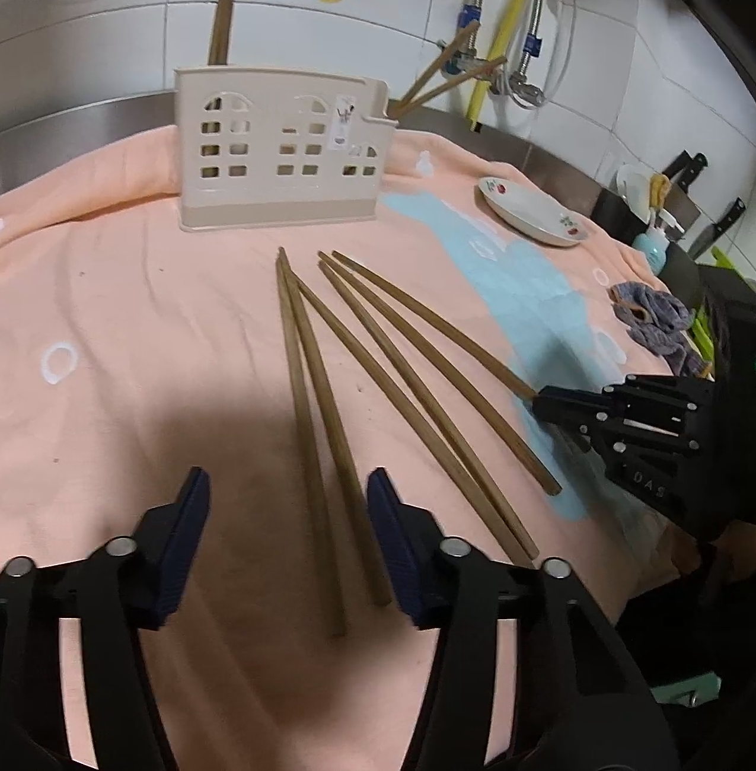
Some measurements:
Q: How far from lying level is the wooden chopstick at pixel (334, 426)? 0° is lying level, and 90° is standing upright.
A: 1°
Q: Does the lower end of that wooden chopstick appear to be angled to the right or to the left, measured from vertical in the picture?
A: To the right
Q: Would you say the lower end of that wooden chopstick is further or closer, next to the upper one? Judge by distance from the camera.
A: Closer
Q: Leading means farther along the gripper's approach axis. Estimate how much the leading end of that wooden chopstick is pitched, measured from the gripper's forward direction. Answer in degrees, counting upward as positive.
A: 37
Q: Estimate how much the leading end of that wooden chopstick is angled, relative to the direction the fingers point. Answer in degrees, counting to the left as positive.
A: 13
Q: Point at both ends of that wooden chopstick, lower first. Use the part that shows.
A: (382, 605) and (279, 247)
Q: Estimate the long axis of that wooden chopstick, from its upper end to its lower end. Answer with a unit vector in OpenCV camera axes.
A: [0.32, 0.79, -0.53]
